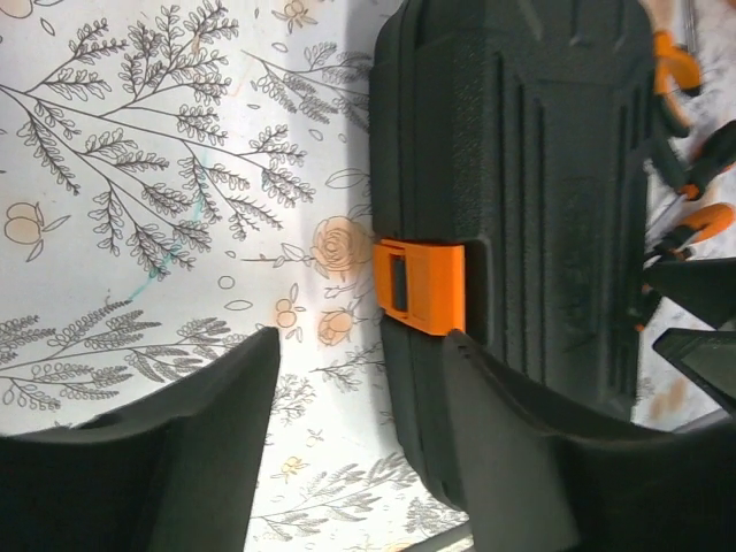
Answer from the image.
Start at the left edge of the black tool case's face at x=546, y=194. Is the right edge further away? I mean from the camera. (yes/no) Yes.
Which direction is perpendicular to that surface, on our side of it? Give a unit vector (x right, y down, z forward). x=0.53, y=0.14, z=-0.83
